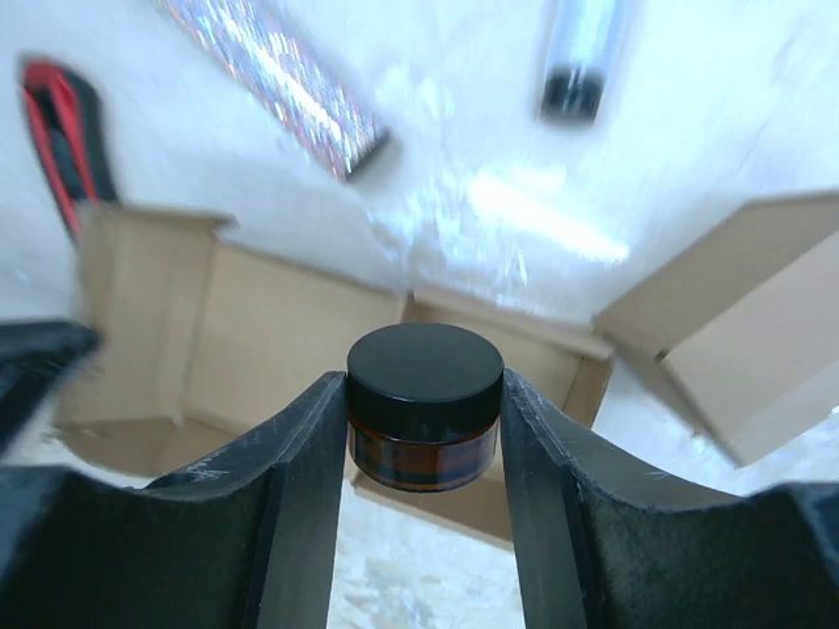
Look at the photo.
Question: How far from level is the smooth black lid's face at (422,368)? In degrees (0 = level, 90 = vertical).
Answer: 77°

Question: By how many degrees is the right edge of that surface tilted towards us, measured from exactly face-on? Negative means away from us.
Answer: -5

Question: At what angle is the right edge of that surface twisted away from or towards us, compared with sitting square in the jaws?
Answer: Away by 3°

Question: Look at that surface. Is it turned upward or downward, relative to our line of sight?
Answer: Up

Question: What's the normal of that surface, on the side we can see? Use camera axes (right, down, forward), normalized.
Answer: x=0.04, y=-0.93, z=-0.36

